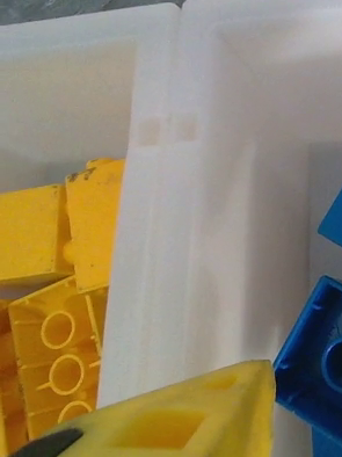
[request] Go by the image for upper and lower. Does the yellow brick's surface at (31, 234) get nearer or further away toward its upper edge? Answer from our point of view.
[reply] further away
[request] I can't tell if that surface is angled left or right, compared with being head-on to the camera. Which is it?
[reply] left
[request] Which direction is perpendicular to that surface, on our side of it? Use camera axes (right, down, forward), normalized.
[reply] [-0.53, -0.21, -0.82]
